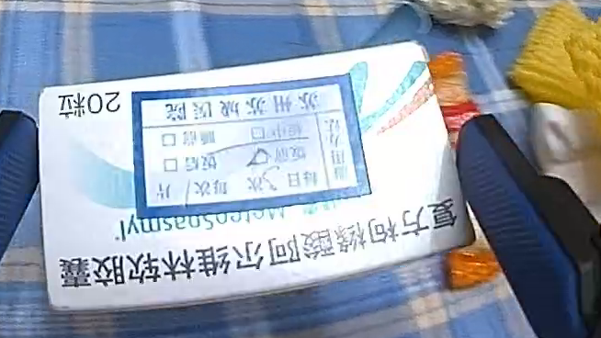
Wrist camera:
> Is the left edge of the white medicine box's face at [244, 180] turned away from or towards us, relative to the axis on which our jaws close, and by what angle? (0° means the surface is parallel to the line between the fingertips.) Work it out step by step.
Normal (right, down, forward): (0.13, -0.23, -0.96)
Line between the fingertips: (1.00, -0.01, 0.10)
Result: towards by 2°
